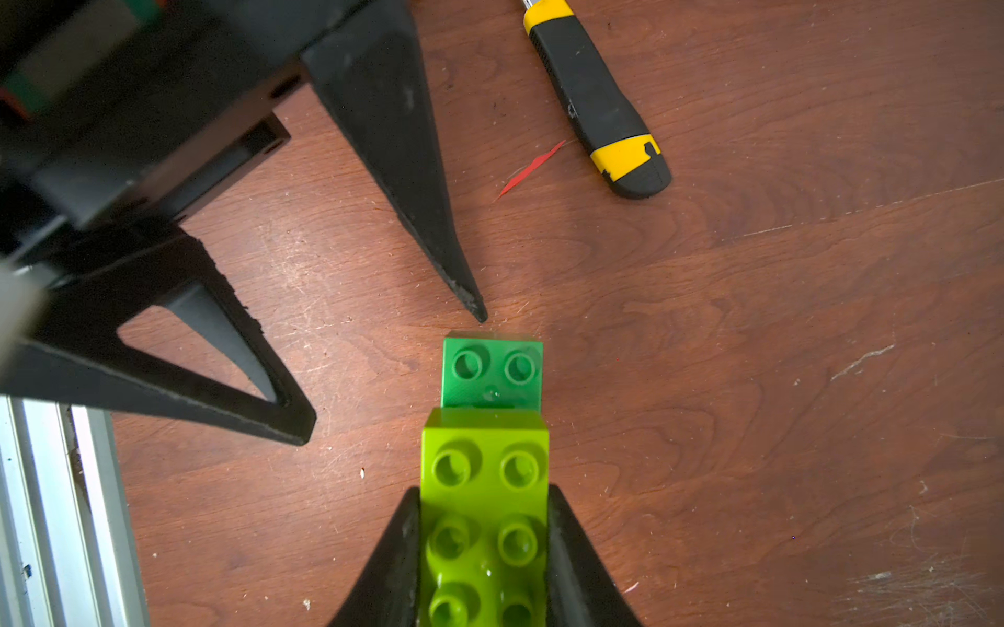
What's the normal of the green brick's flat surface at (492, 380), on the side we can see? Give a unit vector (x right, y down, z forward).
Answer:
(0.25, -0.07, -0.97)
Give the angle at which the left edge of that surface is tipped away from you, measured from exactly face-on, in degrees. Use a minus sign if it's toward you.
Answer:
-13
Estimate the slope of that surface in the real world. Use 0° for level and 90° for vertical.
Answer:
11°.
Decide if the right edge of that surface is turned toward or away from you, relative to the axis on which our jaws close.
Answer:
Away.
